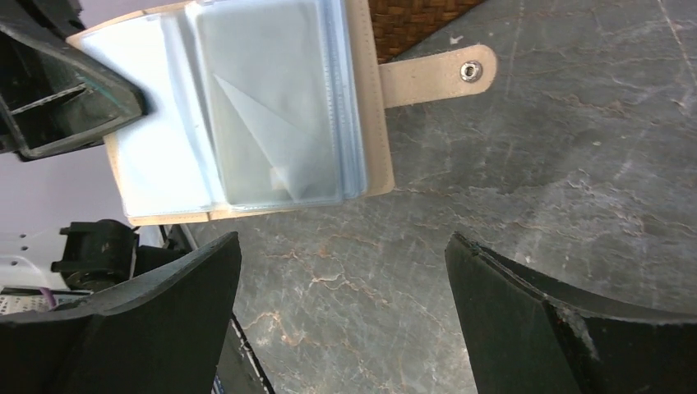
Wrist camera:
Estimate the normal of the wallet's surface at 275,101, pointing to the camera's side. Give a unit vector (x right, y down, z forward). x=-0.09, y=0.24, z=-0.97
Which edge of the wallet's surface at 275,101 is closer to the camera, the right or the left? right
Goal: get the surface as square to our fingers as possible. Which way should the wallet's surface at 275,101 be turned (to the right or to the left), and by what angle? turn it 7 degrees right
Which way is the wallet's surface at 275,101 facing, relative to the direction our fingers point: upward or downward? up
